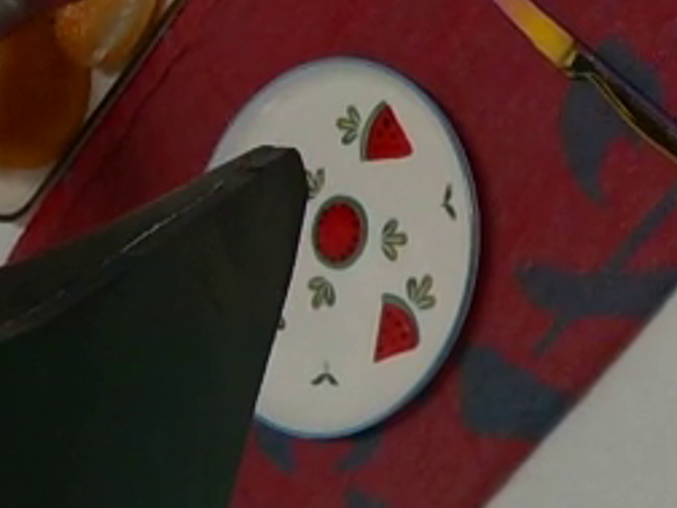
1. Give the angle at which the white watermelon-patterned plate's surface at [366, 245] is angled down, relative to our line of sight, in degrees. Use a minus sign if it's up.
-2
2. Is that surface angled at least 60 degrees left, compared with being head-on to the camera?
No
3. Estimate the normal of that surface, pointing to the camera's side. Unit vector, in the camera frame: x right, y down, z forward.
x=-0.68, y=-0.03, z=-0.74
